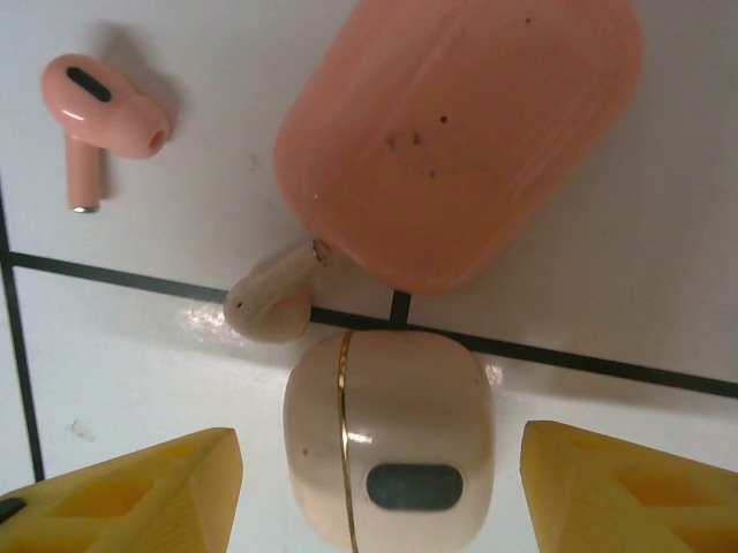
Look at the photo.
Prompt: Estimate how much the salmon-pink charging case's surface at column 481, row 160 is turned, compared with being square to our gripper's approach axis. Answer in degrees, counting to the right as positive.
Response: -6

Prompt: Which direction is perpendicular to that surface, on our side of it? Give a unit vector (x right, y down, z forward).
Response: [-0.10, 0.37, -0.92]

